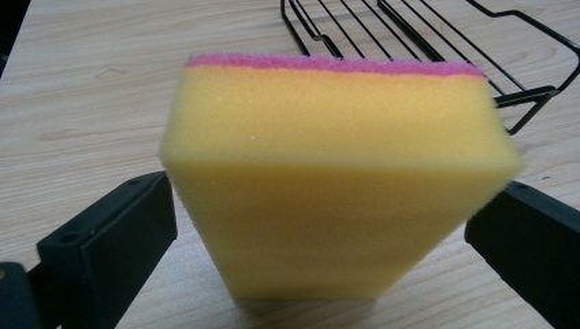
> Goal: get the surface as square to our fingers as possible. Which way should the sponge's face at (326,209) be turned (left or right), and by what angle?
Turn it 1° left
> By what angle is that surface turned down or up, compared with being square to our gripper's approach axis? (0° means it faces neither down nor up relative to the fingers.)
36° down
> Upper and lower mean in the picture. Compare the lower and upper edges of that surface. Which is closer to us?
The upper edge
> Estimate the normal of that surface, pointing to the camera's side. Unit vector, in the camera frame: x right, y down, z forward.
(0.02, 0.80, -0.60)
